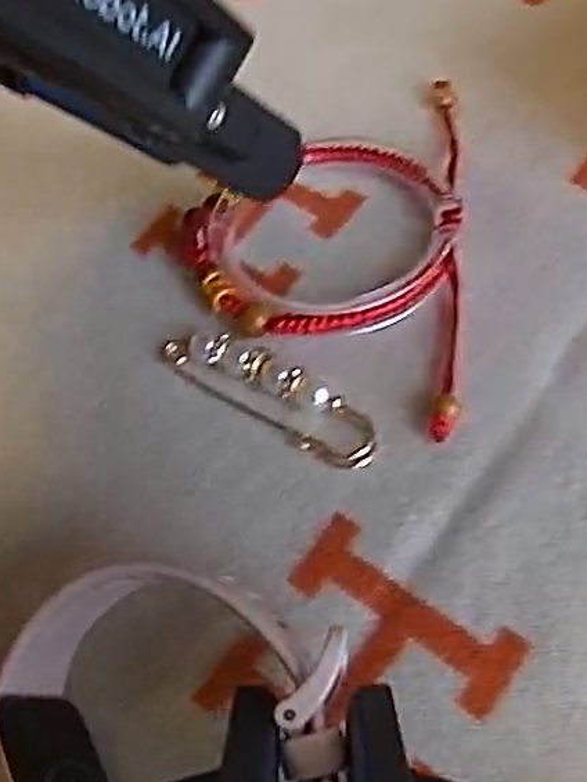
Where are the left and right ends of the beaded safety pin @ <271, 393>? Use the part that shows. <168, 334> and <375, 454>
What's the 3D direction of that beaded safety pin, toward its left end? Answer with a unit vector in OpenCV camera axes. [-0.78, -0.45, 0.43]
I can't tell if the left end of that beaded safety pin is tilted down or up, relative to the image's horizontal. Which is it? up
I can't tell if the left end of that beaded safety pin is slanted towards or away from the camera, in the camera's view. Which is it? away
